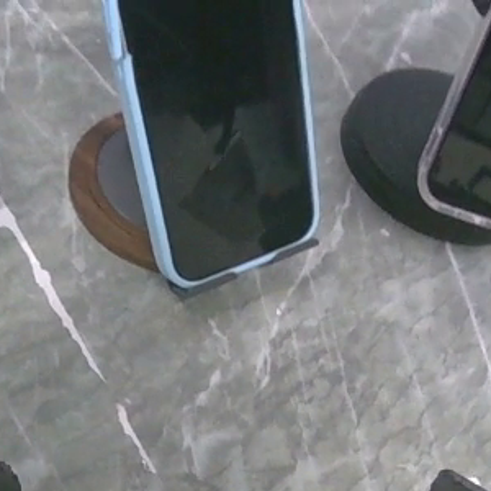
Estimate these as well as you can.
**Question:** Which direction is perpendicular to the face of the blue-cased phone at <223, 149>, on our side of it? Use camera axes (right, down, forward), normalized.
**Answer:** (0.55, 0.25, -0.80)

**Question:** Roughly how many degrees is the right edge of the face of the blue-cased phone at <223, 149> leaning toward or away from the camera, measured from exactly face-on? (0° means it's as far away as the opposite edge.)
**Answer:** 32 deg away from the camera.

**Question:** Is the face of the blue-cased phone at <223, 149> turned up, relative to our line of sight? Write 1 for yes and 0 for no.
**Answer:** 0

